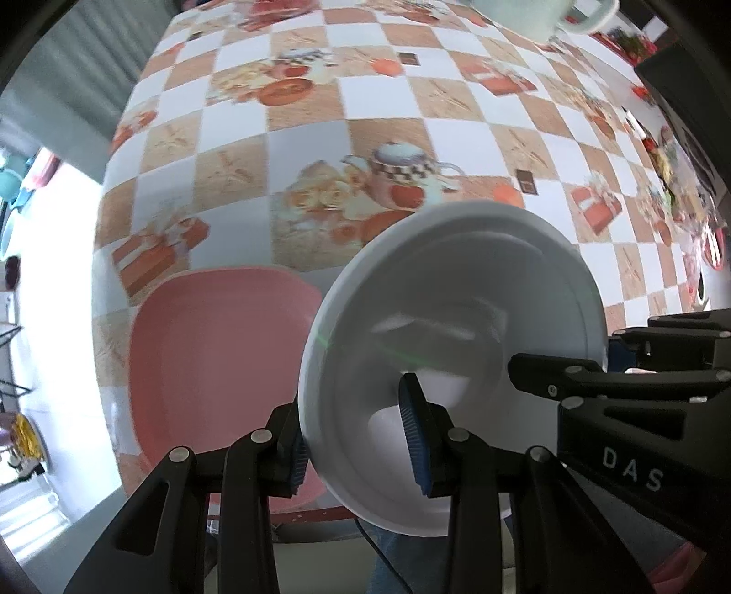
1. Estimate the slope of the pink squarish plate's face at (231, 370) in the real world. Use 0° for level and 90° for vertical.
1°.
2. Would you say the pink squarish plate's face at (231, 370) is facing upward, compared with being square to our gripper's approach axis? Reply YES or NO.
YES
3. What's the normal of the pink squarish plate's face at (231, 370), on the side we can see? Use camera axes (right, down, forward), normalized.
[0.09, -0.10, -0.99]
